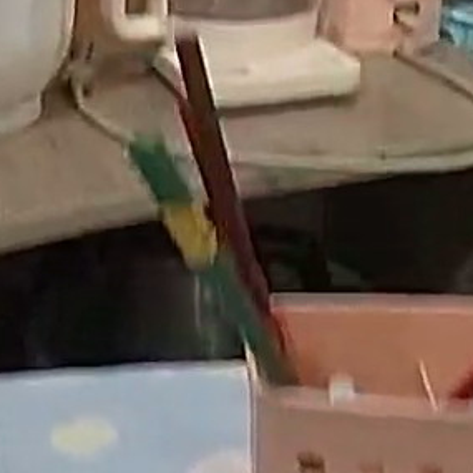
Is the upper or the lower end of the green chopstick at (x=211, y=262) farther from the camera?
the lower end
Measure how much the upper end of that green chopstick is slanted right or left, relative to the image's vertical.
left by 31°
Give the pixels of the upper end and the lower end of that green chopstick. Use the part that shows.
(x=136, y=137) and (x=288, y=387)
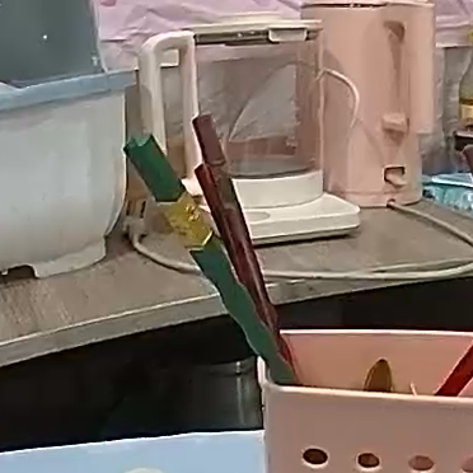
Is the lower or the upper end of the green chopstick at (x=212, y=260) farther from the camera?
the lower end
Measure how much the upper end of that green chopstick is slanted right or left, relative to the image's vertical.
left by 32°
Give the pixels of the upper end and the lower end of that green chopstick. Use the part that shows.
(x=133, y=135) and (x=289, y=387)
